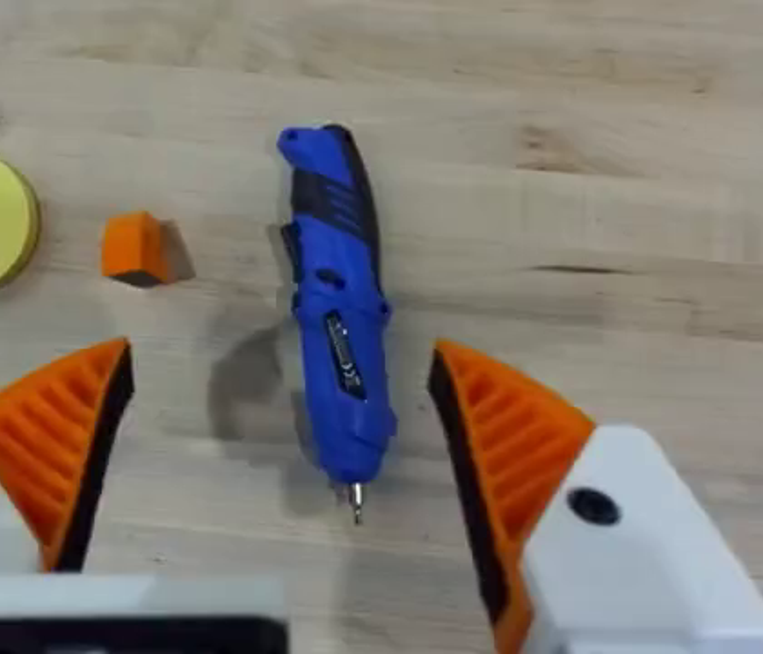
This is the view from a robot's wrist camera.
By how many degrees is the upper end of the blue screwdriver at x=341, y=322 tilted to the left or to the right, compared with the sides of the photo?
left by 5 degrees

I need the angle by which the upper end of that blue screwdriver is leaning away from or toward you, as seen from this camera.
away by 3 degrees

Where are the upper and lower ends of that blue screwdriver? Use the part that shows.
x=322, y=123 and x=359, y=523

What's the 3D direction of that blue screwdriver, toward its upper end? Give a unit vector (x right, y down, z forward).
x=-0.09, y=-0.99, z=0.04

